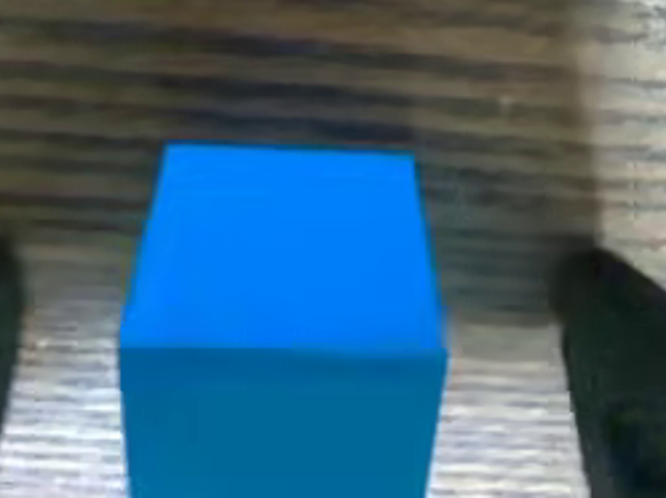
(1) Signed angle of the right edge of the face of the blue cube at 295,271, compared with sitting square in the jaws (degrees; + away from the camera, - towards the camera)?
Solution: 2
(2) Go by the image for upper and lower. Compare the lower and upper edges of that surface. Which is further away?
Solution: Upper
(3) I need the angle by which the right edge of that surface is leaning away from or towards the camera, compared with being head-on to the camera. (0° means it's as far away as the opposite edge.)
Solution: Away by 5 degrees
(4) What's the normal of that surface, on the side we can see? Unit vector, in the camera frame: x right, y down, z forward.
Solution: (0.08, -0.74, -0.67)
